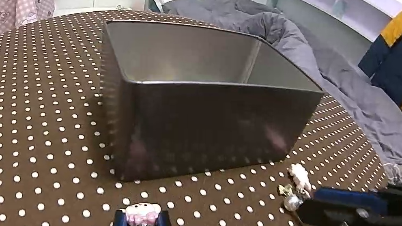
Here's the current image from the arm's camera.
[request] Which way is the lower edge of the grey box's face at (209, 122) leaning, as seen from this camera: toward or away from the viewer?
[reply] away from the viewer
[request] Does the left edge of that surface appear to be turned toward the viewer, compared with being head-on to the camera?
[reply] yes
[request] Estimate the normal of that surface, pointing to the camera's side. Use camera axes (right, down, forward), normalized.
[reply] [0.39, 0.61, -0.69]
